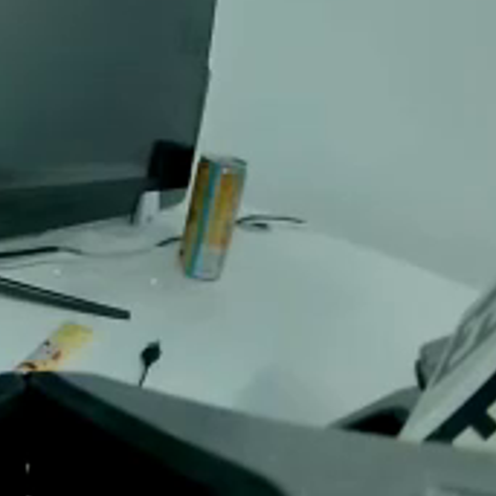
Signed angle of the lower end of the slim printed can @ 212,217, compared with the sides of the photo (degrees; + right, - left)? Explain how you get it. Ends: lower 196,278; upper 226,156
Result: -14
